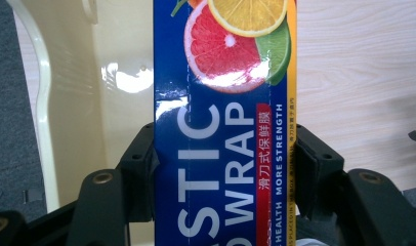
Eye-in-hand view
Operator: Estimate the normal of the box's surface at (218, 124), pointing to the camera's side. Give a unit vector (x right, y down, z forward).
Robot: (0.07, 0.01, -1.00)
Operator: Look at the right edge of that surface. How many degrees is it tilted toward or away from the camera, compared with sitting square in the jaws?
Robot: away by 2°
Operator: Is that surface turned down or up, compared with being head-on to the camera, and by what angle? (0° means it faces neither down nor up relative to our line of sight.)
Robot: down by 1°
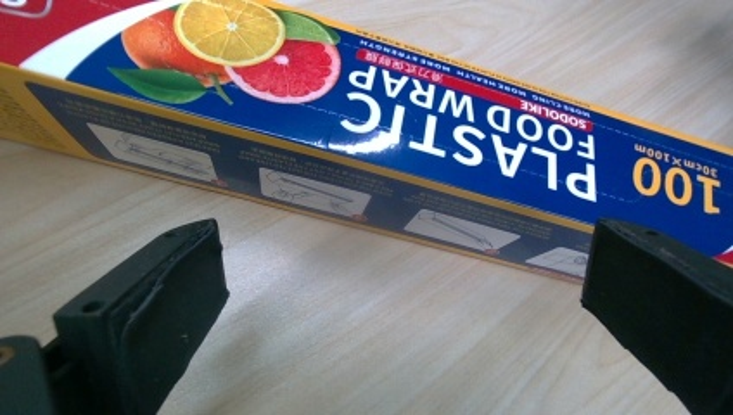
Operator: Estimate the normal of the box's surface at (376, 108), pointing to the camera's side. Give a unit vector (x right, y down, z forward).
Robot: (0.21, -0.35, -0.91)
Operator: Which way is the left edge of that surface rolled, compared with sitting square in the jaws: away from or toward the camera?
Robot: toward
